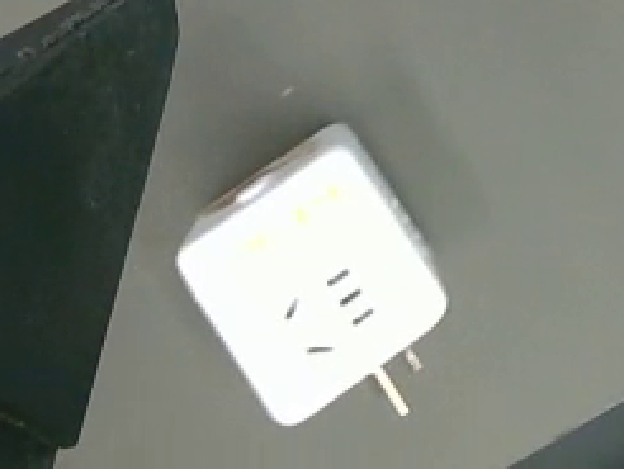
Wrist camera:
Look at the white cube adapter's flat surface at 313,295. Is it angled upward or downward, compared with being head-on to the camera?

Down

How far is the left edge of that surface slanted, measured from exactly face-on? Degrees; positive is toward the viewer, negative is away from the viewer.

1

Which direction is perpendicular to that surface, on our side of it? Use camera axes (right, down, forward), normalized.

[0.02, 0.25, -0.97]

